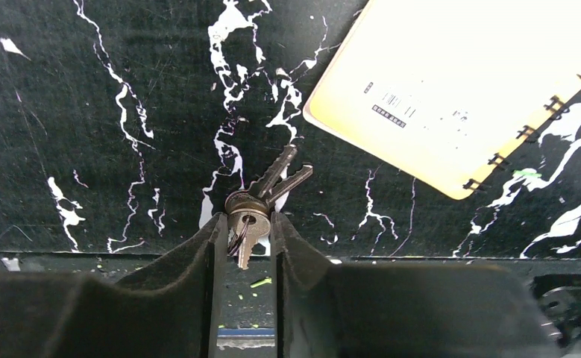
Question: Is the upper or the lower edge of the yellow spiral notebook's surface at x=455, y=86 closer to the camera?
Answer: upper

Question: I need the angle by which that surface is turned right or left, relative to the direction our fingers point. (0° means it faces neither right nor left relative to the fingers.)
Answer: left by 2°

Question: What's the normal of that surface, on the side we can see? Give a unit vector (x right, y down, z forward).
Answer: [0.05, 0.50, -0.87]

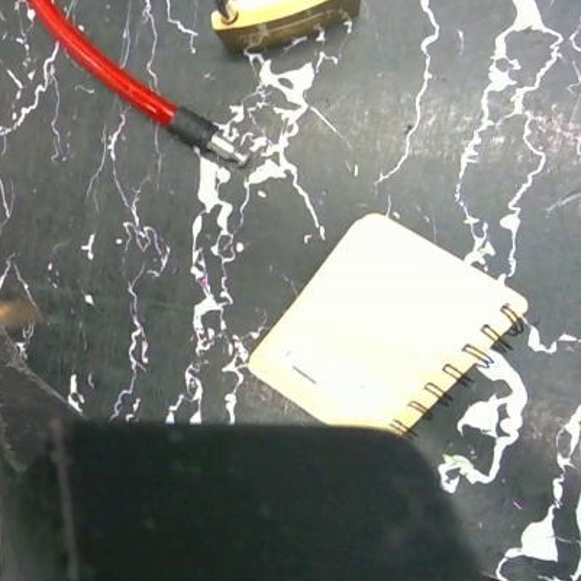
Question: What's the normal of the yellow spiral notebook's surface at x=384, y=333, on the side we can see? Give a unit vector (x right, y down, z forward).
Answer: [-0.11, 0.04, -0.99]

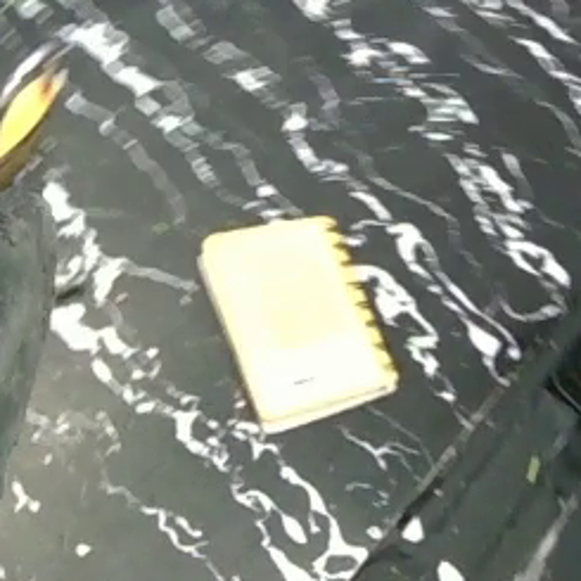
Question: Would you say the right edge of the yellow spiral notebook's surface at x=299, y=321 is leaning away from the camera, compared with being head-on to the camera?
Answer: yep

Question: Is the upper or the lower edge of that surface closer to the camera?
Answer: lower

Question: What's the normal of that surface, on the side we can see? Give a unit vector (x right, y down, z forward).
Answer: [0.26, -0.41, -0.87]

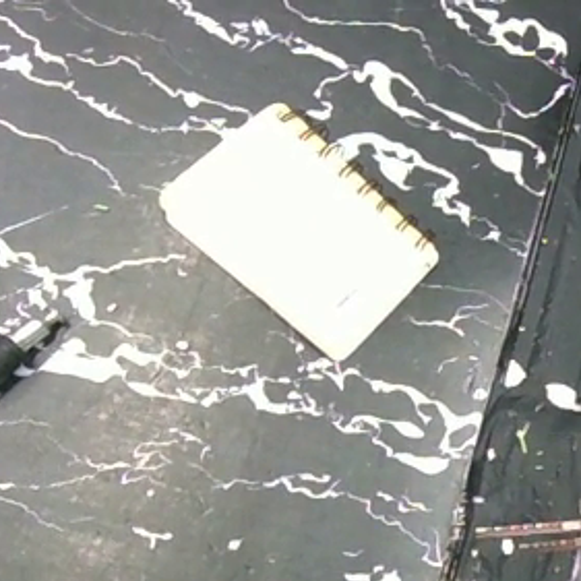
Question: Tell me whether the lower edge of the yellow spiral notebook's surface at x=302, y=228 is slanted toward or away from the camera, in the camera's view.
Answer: toward

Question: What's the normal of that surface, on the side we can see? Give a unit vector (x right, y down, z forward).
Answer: [-0.03, -0.24, -0.97]

